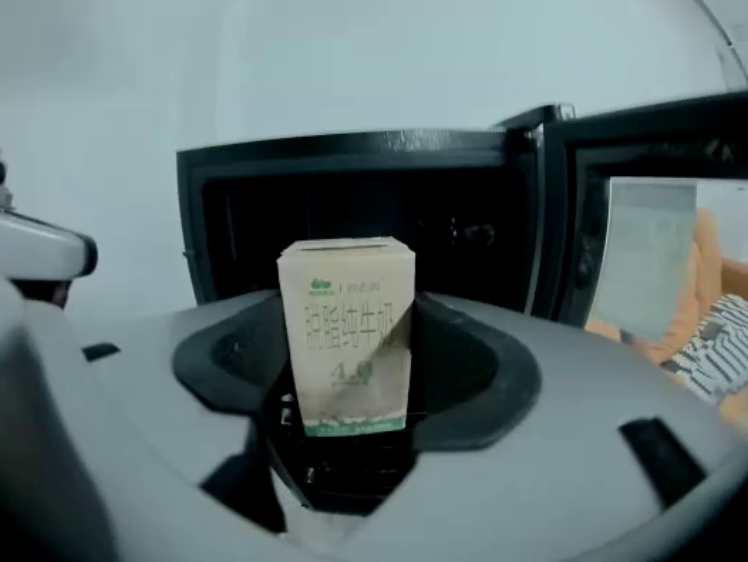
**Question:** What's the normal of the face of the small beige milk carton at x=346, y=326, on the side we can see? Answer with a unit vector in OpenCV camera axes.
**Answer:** x=0.15, y=0.33, z=-0.93

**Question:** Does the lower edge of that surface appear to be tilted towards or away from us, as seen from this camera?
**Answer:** away from us

